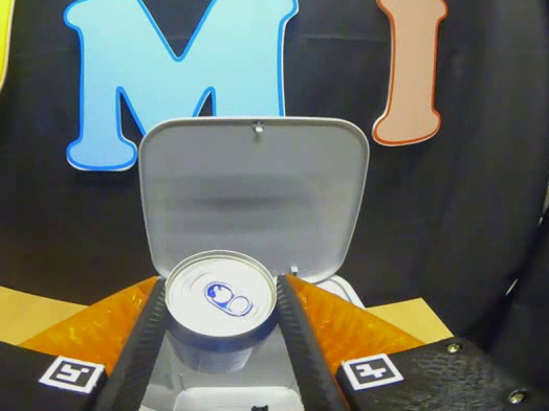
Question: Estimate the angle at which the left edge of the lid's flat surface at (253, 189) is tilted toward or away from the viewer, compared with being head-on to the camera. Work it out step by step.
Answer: Normal (right, down, forward): [0.11, 0.51, -0.85]
Result: toward by 3°

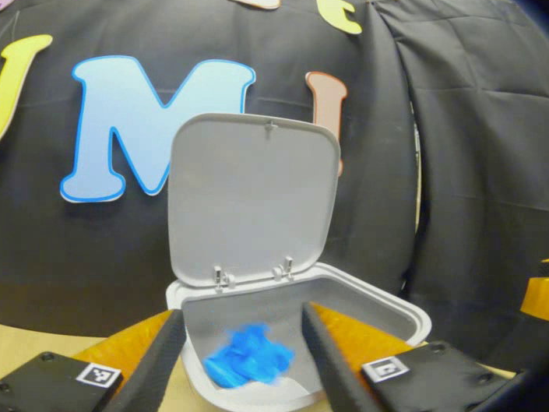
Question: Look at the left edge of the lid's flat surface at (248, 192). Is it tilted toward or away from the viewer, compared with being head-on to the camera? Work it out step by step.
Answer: Normal (right, down, forward): [0.52, 0.26, -0.81]
Result: toward

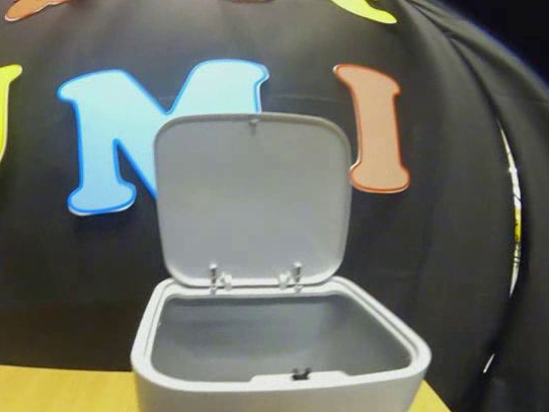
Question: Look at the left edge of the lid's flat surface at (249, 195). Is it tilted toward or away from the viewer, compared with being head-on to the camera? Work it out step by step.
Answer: Normal (right, down, forward): [0.21, 0.16, -0.96]
Result: toward

